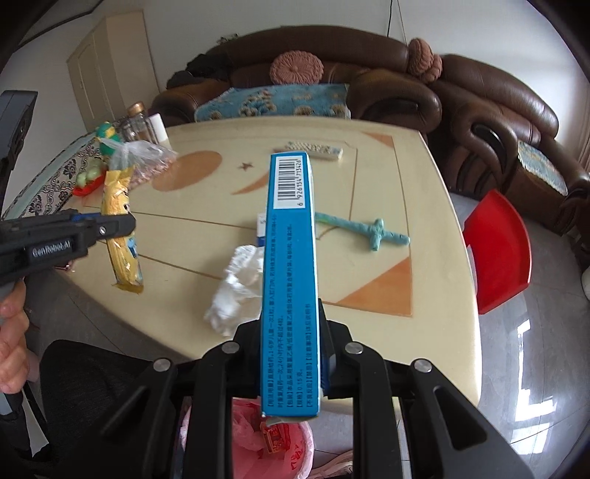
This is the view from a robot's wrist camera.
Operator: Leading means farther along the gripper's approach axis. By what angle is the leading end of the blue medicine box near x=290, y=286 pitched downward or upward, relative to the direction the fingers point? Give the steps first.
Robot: Ends: upper x=291, y=151; lower x=289, y=420
Axis, lower to upper (right, down, forward): x=0.00, y=-0.87, z=0.50
Fingers: x=-0.01, y=-0.22, z=0.98
Result: upward by 48 degrees
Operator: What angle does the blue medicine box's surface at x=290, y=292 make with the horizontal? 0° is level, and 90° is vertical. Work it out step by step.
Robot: Normal (right, down, forward): x=-0.05, y=-0.50, z=-0.87
Up: x=-0.06, y=-0.66, z=-0.75
Result: 11 degrees
